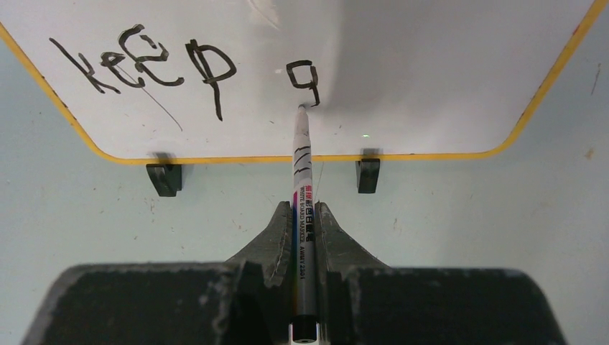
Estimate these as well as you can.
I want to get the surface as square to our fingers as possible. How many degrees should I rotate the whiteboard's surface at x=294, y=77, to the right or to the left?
turn it to the right by 2 deg
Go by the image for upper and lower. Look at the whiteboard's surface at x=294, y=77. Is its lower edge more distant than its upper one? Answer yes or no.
yes
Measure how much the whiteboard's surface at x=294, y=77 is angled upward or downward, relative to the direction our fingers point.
0 deg
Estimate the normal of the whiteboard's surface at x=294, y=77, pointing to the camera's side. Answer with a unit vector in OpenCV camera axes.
x=-0.05, y=0.77, z=-0.63
